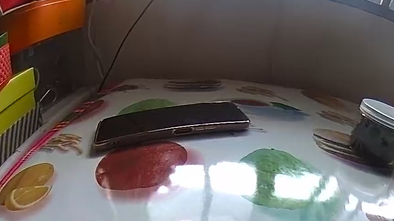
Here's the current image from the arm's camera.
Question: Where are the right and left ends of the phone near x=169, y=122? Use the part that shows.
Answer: x=249, y=115 and x=91, y=139

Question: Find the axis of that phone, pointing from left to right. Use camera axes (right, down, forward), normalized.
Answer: (0.98, -0.07, 0.18)

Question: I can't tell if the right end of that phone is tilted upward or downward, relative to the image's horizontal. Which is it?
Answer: up

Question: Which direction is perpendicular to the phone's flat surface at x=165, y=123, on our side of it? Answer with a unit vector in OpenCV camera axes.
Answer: (0.01, -0.93, -0.37)

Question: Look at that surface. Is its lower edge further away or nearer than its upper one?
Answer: nearer

